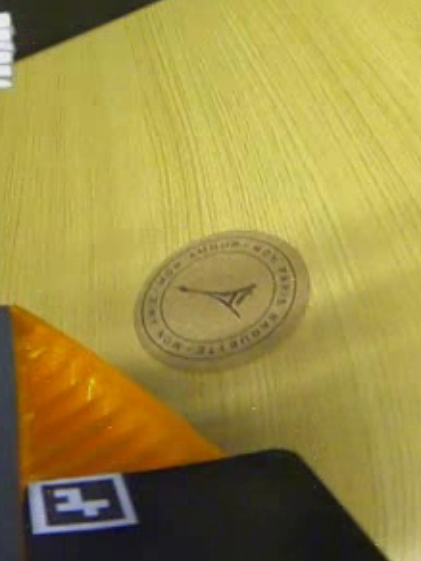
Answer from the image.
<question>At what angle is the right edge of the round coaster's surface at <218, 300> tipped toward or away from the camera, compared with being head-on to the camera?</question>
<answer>17 degrees toward the camera</answer>
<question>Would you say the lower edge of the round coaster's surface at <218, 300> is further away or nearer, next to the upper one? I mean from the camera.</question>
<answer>Nearer</answer>
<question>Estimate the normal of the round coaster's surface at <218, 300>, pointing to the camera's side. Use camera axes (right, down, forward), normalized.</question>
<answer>(-0.27, -0.48, -0.84)</answer>
